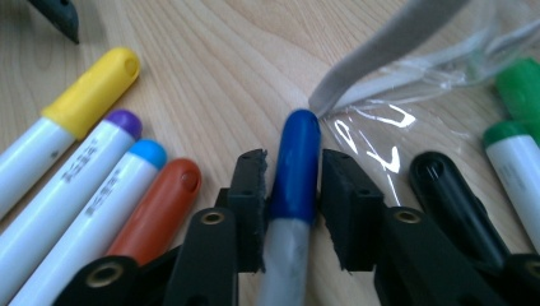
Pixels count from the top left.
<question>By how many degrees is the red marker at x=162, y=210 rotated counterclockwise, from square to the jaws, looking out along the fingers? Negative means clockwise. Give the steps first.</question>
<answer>Ends: upper x=193, y=162; lower x=126, y=264
Axis, lower to upper (right, down, forward): [0.42, -0.80, 0.43]
Fingers: [-0.01, -0.29, 0.96]
Result: -33</answer>
